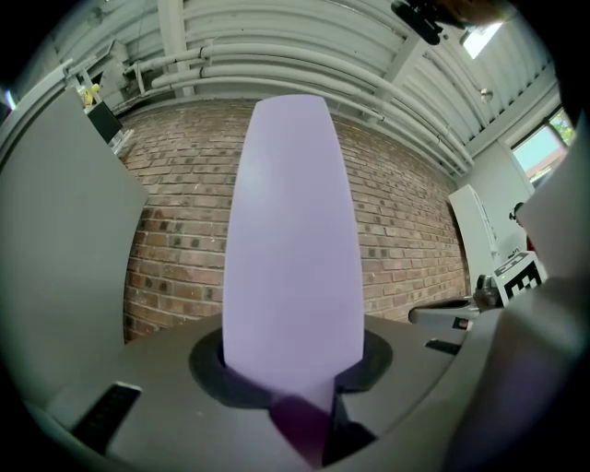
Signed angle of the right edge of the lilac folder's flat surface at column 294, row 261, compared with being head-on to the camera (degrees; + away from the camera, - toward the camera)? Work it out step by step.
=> Normal (right, down, forward): [0.06, -0.25, -0.97]
Result: 3
